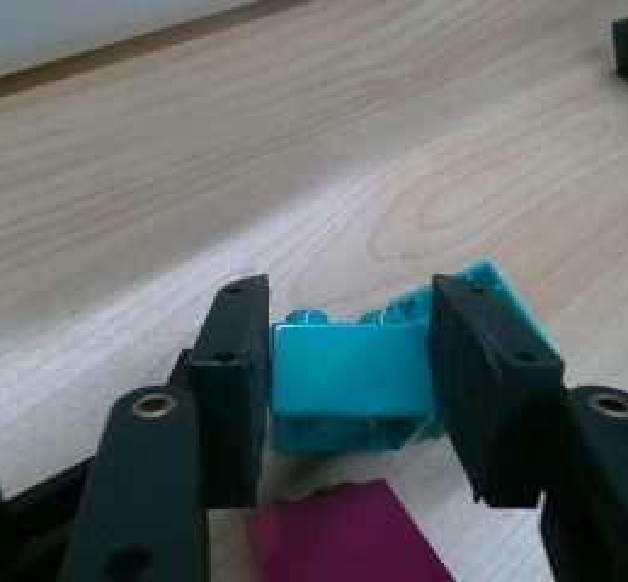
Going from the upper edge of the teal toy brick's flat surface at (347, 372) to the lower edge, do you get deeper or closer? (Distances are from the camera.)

Closer.

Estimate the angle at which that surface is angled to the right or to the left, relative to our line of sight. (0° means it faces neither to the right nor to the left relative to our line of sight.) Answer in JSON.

{"direction": "right", "degrees": 7}

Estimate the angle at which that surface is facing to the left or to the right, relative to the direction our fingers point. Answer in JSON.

{"direction": "right", "degrees": 3}

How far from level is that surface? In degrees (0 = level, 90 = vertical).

8°.

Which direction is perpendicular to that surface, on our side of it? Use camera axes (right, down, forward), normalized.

x=0.06, y=-0.42, z=-0.90

